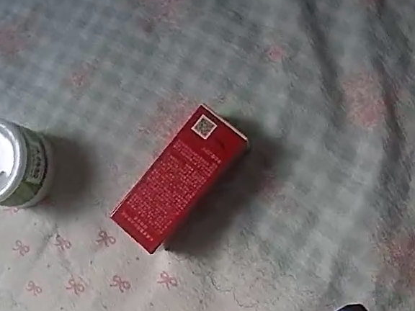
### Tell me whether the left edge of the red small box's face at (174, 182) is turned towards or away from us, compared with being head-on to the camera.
Away.

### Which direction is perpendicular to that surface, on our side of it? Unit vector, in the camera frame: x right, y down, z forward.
[-0.15, -0.13, -0.98]

